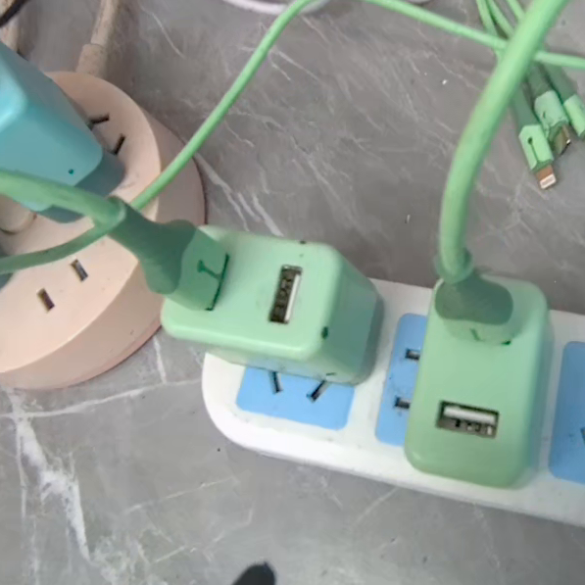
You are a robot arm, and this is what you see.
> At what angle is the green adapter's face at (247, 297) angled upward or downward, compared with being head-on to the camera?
14 degrees up
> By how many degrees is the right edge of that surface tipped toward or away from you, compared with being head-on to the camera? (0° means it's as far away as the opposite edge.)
20 degrees toward
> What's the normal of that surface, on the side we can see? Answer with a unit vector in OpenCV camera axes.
x=-0.28, y=-0.23, z=-0.93
